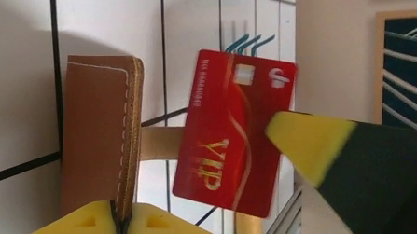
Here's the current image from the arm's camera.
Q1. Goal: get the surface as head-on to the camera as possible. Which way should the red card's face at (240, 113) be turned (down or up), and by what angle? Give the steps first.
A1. Normal (right, down, forward): x=0.06, y=0.06, z=-1.00
Result: turn it 3° up

